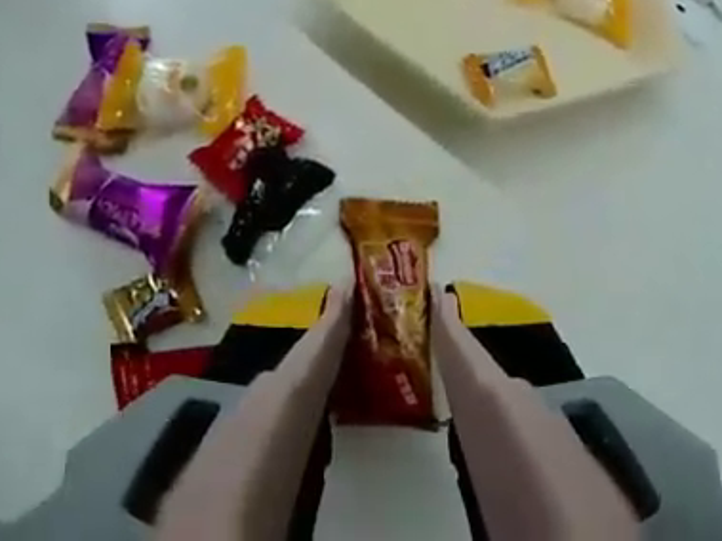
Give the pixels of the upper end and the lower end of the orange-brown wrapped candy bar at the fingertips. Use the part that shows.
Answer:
(393, 198) and (386, 427)
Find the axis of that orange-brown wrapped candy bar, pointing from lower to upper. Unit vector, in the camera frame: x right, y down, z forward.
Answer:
x=0.06, y=-0.97, z=0.25
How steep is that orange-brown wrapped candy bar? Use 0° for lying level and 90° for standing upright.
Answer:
2°
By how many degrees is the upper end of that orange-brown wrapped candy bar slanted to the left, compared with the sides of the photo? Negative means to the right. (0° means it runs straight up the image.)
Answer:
-2
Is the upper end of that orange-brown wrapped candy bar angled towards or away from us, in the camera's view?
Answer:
away
